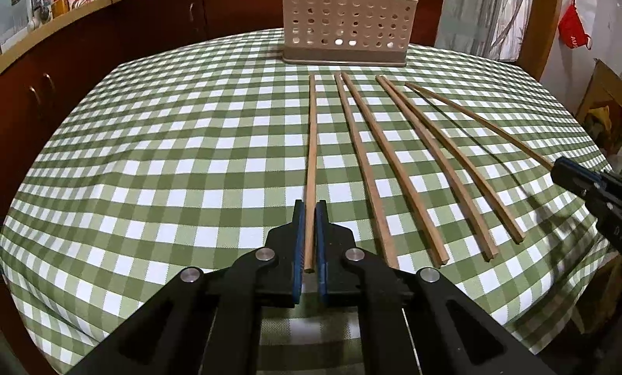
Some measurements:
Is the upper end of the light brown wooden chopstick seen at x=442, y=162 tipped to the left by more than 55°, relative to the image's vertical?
No

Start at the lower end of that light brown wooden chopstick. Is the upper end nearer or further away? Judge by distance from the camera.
Further away

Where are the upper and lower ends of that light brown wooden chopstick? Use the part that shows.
x=377, y=75 and x=494, y=256

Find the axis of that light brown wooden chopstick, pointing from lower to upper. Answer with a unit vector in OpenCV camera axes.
x=-0.13, y=-0.78, z=0.62

